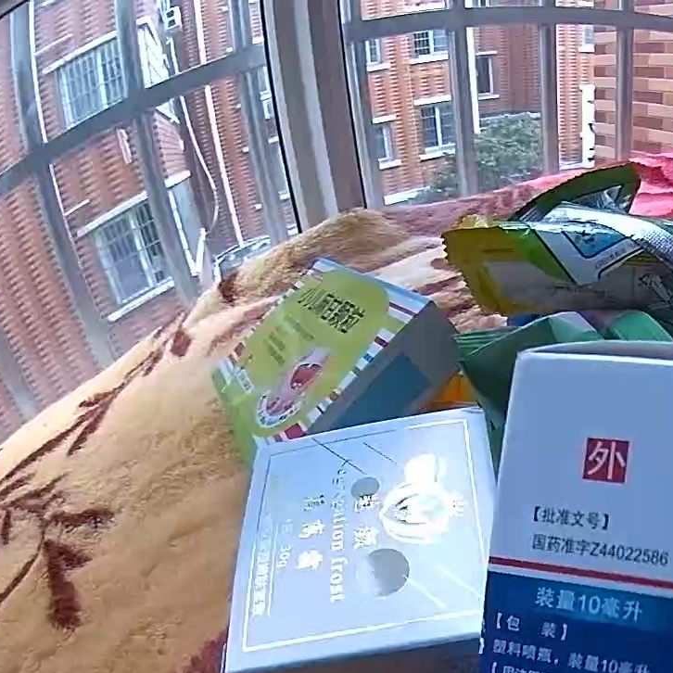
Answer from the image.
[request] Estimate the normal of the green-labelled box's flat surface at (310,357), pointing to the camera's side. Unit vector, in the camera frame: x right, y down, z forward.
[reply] (-0.65, -0.65, -0.39)
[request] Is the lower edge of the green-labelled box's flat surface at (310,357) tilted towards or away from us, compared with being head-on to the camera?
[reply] Towards
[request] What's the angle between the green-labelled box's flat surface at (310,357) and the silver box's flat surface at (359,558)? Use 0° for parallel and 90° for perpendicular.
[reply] 29 degrees
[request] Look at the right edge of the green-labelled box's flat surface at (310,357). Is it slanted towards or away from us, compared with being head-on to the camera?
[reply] Towards
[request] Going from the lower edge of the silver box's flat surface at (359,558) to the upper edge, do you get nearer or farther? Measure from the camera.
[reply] Farther
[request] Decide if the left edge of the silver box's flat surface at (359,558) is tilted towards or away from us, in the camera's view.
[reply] Away
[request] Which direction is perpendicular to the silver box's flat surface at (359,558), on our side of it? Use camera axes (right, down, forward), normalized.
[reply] (-0.20, -0.83, -0.52)
